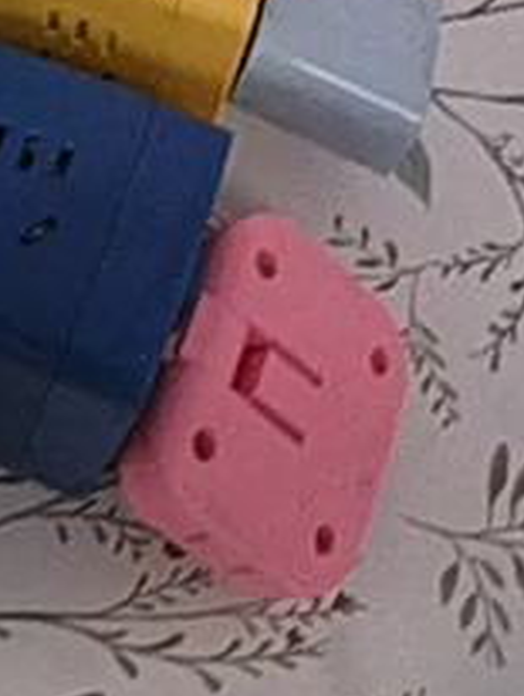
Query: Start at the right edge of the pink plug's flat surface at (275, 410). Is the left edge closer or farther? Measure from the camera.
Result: closer
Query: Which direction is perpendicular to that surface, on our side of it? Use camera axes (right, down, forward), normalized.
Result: x=0.60, y=-0.12, z=-0.79
